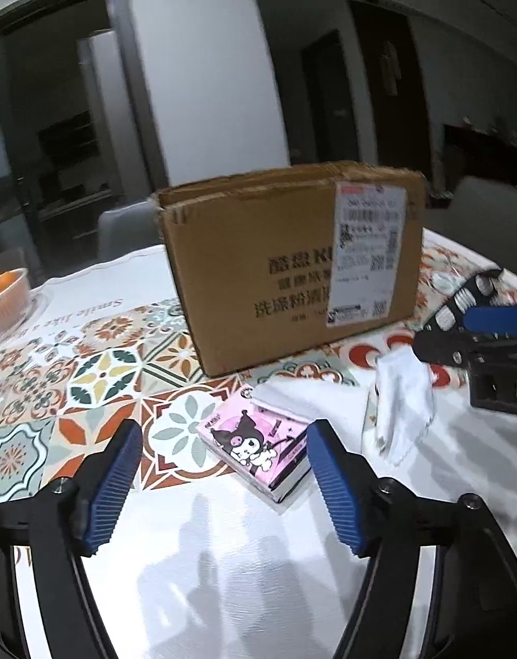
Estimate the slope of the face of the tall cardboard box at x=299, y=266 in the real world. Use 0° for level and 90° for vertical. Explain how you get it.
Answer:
Normal (right, down, forward): (0.31, 0.51, -0.80)
Up: (-0.12, -0.82, -0.56)
Result: 89 deg.
